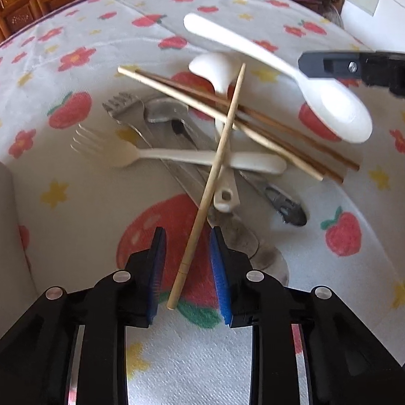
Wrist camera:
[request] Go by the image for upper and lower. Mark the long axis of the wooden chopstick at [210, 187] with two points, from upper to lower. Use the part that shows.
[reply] [245, 63] and [170, 309]
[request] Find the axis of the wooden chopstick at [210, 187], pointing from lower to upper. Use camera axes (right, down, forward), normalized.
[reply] x=0.28, y=-0.90, z=0.34
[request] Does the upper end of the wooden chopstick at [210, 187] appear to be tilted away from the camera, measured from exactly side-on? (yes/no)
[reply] Yes
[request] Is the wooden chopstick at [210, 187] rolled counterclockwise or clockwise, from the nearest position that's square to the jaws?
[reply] Clockwise
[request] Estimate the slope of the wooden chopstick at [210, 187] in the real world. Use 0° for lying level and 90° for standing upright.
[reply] 1°
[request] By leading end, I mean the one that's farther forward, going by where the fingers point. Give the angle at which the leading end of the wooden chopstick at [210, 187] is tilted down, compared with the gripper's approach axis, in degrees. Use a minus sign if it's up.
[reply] -49
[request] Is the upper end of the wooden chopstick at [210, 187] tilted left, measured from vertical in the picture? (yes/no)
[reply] No
